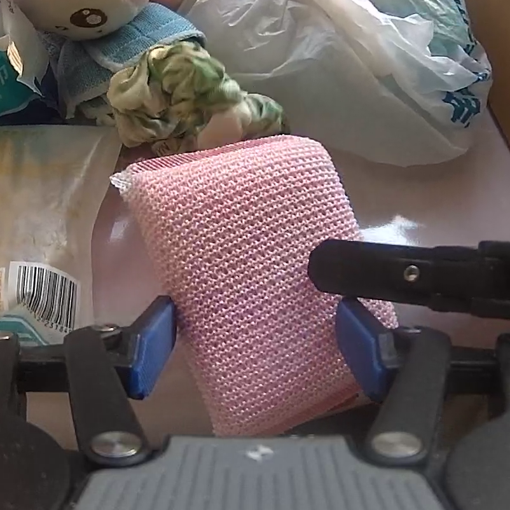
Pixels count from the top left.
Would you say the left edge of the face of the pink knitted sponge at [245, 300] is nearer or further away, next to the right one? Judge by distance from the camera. nearer
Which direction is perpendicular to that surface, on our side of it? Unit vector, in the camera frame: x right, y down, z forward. x=0.29, y=-0.09, z=-0.95
